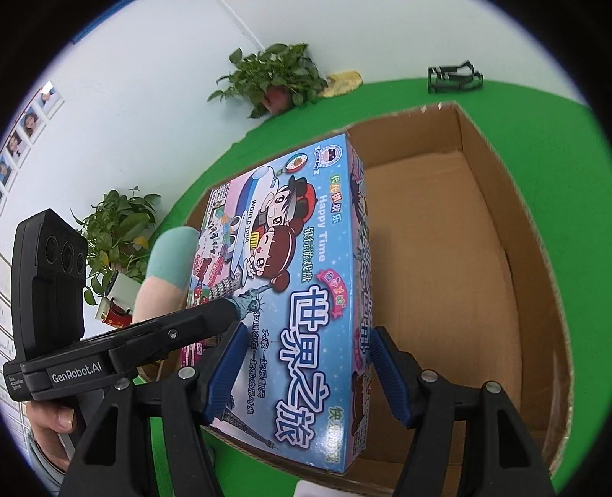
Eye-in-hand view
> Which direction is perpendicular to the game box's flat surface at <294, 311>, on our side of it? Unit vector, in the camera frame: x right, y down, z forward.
(-0.50, -0.37, -0.78)
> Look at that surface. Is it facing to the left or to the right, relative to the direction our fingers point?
To the left
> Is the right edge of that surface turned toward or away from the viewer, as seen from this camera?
Toward the viewer
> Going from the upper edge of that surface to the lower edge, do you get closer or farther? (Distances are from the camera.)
Closer
